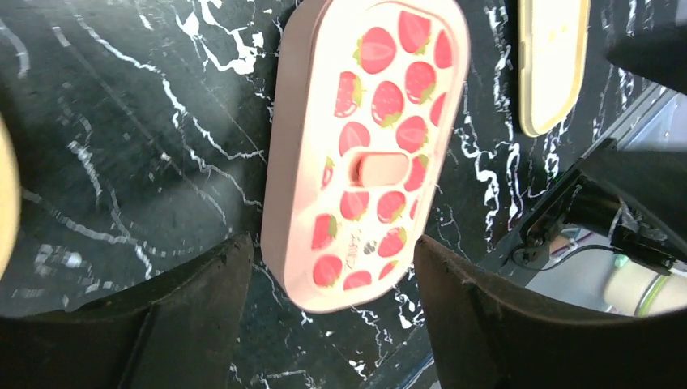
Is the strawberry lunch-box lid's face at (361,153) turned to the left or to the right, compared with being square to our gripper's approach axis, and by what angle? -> 34 deg right
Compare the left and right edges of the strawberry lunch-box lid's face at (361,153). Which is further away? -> right
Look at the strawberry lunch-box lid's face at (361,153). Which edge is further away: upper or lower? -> lower
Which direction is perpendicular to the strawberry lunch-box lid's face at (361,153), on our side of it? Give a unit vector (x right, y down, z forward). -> x=0.54, y=0.36, z=-0.76
